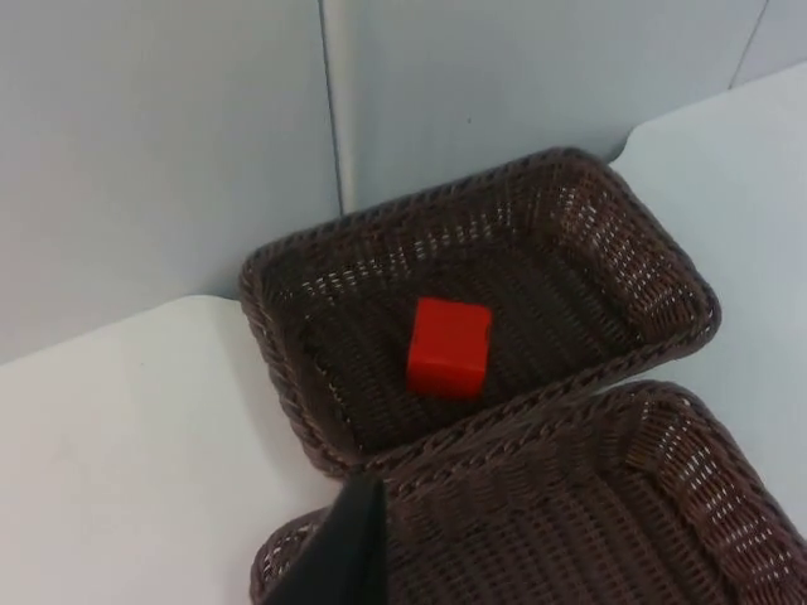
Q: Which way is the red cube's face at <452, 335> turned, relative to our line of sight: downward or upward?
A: Up
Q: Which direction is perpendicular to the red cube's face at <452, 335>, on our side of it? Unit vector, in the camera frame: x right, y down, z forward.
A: x=0.02, y=-0.53, z=-0.85
